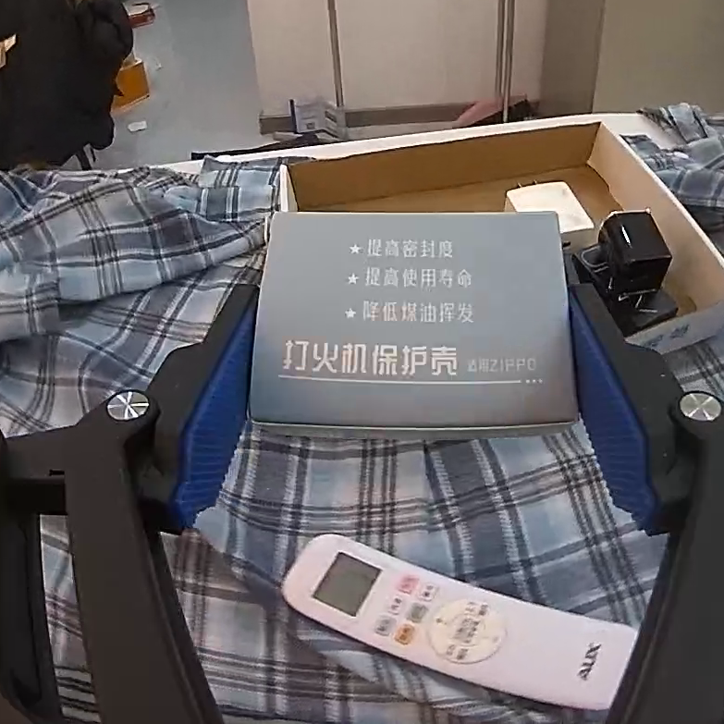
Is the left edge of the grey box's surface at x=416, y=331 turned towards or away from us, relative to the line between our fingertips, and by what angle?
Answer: 0 degrees.
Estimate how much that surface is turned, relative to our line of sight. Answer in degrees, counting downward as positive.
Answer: -14
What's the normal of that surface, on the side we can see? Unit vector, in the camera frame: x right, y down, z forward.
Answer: (-0.07, -0.20, -0.98)
